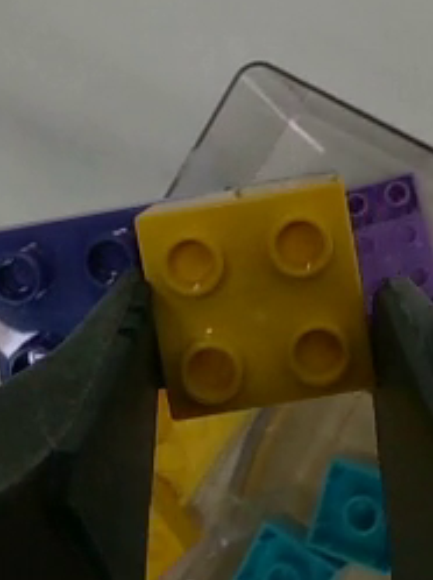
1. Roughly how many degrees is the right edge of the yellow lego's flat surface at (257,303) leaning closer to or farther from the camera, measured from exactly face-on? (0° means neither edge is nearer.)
Closer by 1 degree
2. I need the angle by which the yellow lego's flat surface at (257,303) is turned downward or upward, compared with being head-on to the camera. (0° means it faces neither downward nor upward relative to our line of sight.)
Down by 7 degrees
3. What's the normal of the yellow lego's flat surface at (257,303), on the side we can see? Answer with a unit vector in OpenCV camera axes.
(-0.07, 0.12, -0.99)
